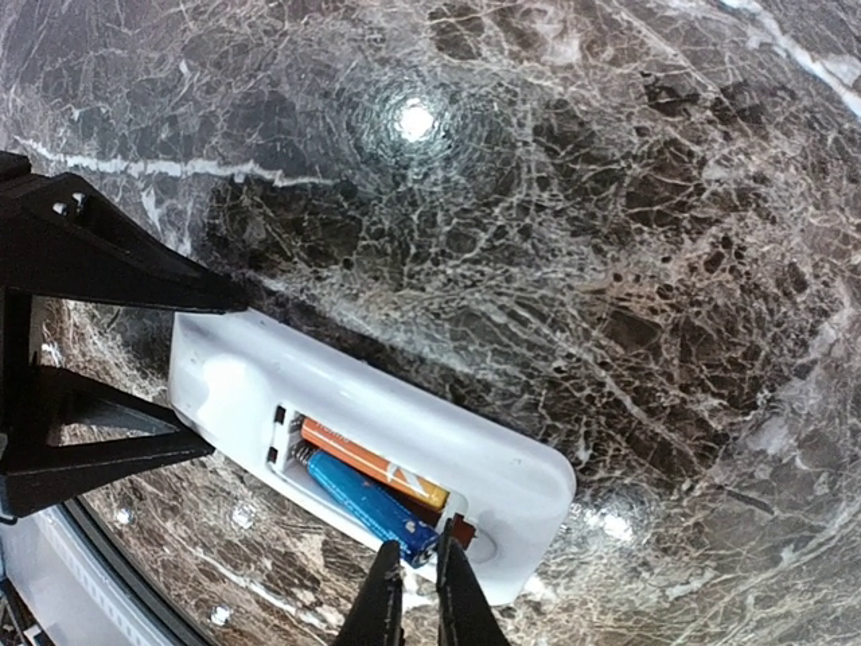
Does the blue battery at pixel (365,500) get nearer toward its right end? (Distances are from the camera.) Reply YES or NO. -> YES
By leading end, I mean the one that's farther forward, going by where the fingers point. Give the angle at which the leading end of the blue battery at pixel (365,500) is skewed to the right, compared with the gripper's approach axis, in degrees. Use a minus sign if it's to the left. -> -51
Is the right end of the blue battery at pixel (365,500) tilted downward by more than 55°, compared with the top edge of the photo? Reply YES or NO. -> NO
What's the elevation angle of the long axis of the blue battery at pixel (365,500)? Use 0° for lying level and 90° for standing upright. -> 14°
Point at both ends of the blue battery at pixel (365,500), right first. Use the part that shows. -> (434,552) and (299,446)
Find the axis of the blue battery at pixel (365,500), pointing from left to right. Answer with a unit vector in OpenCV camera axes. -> (0.78, 0.39, -0.50)
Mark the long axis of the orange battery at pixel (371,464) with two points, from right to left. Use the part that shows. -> (445,502) and (299,423)
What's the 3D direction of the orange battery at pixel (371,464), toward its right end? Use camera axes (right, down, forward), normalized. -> (0.88, 0.36, -0.30)
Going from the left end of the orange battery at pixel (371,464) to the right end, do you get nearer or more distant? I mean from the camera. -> Nearer
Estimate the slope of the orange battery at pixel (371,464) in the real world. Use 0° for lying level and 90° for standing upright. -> 1°
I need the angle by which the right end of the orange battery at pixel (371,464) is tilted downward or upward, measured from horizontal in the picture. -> 28° downward
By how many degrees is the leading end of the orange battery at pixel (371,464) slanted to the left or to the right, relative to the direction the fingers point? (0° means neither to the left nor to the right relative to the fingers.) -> 63° to the left
